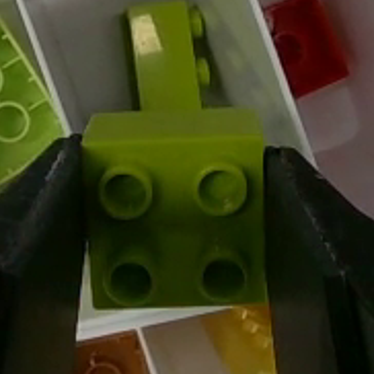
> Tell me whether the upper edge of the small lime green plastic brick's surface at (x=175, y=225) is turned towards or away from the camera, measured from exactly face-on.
Towards
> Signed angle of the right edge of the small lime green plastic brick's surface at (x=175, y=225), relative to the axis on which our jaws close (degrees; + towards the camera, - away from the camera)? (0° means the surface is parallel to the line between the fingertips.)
0
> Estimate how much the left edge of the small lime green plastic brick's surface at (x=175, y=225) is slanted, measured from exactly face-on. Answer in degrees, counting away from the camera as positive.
1
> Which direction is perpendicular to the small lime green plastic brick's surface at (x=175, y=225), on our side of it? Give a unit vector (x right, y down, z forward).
[-0.01, 0.36, -0.93]
